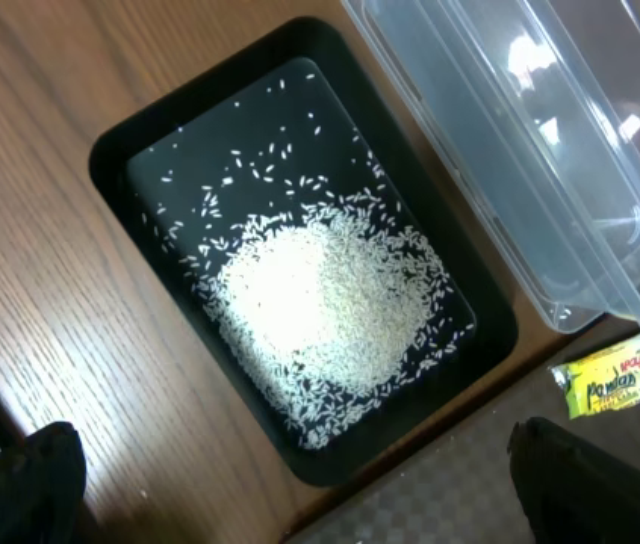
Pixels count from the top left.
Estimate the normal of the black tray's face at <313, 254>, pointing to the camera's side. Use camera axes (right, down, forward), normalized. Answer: (0.20, 0.00, -0.98)
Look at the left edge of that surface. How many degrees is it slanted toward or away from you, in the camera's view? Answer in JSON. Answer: {"direction": "toward", "degrees": 11}
